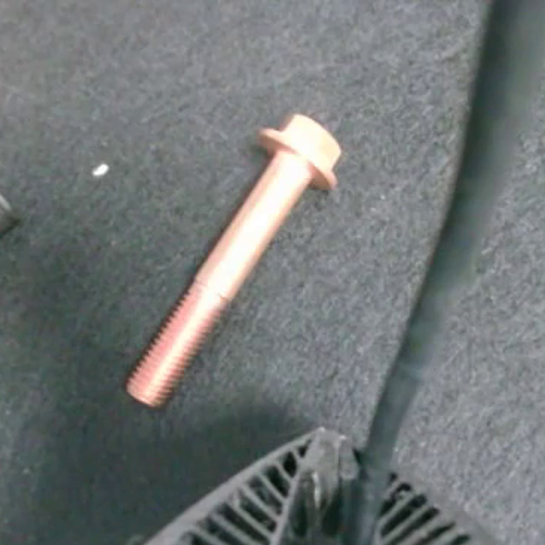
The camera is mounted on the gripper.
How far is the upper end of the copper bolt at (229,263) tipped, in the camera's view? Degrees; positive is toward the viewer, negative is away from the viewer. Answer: -5
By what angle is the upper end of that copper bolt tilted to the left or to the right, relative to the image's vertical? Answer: Right by 34 degrees.
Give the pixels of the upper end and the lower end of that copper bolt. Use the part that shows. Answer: (320,126) and (138,400)
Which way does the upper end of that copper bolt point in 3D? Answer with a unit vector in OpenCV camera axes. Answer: (0.55, -0.83, 0.11)
